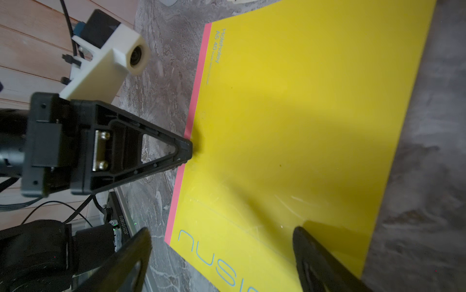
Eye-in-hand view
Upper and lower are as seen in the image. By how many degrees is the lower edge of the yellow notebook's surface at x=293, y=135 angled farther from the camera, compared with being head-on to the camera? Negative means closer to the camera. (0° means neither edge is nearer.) -6
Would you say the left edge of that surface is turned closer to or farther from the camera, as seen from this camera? farther
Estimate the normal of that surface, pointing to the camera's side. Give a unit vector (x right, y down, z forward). x=-0.63, y=-0.06, z=-0.78
